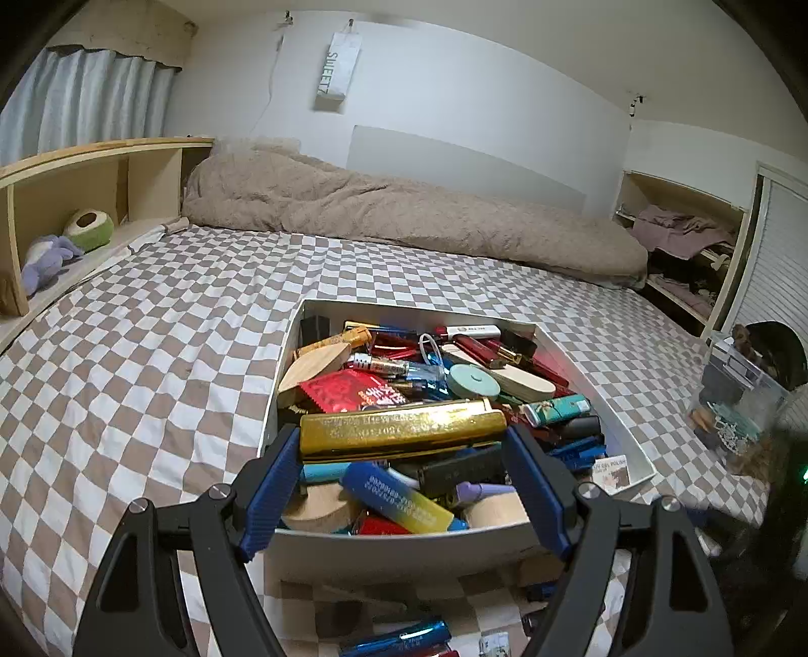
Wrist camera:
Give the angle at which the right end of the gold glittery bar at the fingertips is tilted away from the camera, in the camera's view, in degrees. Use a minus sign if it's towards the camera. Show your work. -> Ends: right (505, 416); left (299, 441)
Axis, left to right (right, down, forward): (0.99, -0.11, 0.07)
Result: 2
